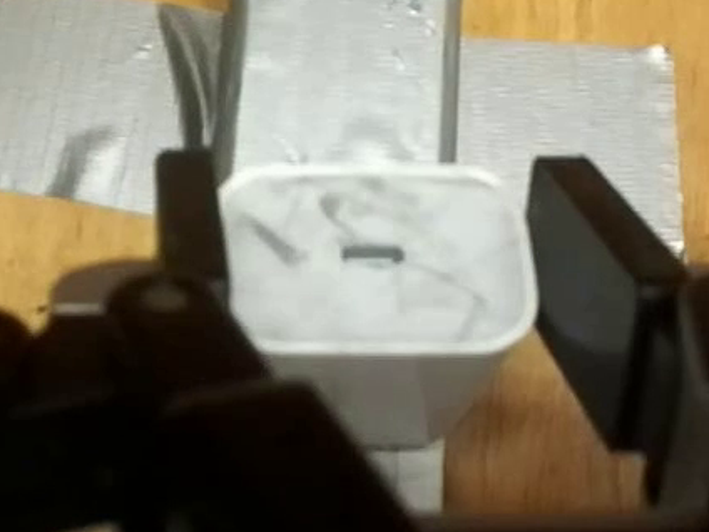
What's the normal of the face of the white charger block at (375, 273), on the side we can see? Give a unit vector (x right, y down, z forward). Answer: [0.06, -0.38, -0.92]
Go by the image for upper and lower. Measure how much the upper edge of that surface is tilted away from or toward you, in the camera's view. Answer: 22° away from me
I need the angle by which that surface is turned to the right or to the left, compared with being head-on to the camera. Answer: 4° to the right
